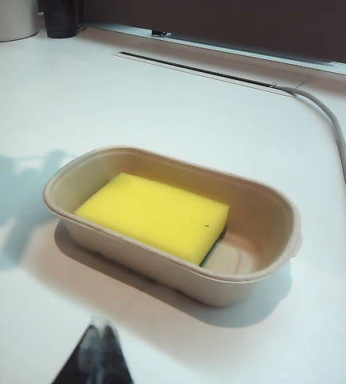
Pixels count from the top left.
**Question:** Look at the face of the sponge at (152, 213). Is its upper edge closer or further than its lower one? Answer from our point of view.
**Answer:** further

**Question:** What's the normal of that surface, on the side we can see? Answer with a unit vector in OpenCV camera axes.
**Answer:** [0.06, -0.81, -0.58]

